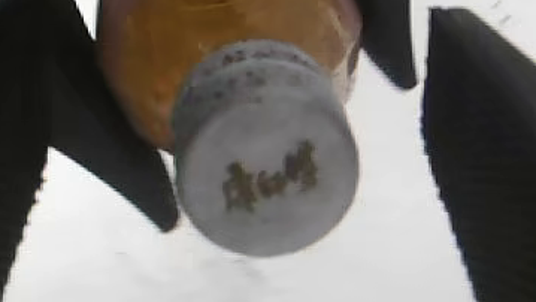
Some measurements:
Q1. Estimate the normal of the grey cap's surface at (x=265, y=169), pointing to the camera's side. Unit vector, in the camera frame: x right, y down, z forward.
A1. [0.16, 0.46, -0.87]

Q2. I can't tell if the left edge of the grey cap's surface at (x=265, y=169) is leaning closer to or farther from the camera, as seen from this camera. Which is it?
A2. closer

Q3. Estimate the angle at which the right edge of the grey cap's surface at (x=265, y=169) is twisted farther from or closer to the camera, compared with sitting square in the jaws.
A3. farther by 6°

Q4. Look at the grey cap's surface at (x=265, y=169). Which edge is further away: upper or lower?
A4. lower

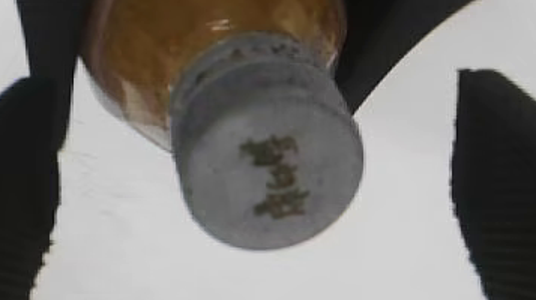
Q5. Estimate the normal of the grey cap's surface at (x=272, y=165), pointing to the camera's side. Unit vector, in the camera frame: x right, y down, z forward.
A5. [0.21, 0.50, -0.84]

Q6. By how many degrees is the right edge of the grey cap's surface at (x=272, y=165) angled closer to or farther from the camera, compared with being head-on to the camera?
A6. farther by 15°

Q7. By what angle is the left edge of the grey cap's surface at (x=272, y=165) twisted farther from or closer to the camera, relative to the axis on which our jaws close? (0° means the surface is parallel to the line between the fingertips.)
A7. closer by 11°

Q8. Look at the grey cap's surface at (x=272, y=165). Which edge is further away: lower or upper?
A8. lower

